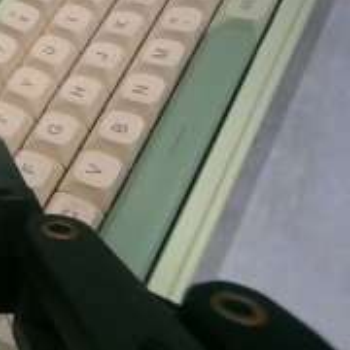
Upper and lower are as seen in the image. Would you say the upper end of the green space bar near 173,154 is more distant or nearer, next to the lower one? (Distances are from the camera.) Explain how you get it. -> Ends: upper 239,22; lower 116,267
Axis, lower to upper (right, down, forward): [0.32, -0.77, 0.55]
Result: More distant
